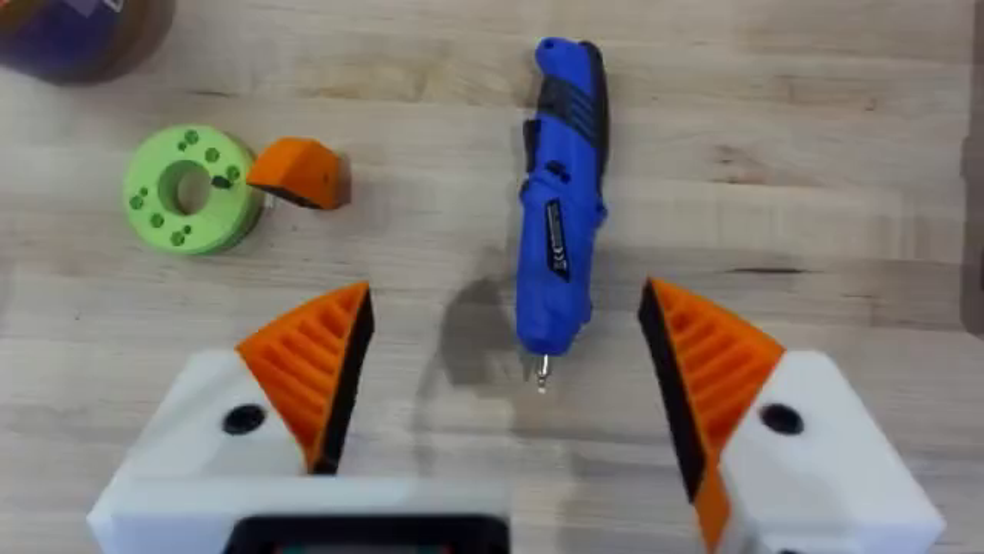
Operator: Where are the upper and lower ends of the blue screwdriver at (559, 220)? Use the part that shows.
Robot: (579, 39) and (539, 391)
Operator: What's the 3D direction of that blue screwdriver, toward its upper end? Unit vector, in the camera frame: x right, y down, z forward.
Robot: x=0.12, y=-0.99, z=0.09
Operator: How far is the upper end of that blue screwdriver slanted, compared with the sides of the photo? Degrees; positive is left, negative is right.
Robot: -7
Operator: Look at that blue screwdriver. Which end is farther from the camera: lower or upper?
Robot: Upper
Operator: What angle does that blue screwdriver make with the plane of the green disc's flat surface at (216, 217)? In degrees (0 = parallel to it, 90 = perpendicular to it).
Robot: 3°
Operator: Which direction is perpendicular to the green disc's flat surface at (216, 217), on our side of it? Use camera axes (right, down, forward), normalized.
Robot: x=-0.06, y=-0.04, z=-1.00
